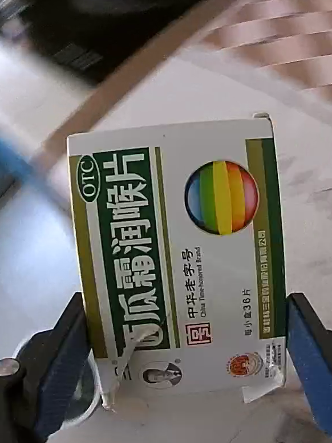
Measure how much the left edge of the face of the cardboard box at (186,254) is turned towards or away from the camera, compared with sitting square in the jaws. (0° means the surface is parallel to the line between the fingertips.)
1 degree towards the camera
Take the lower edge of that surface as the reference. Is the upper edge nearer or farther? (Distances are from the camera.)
Nearer
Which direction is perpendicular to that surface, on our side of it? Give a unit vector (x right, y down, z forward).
(-0.02, 0.09, -1.00)
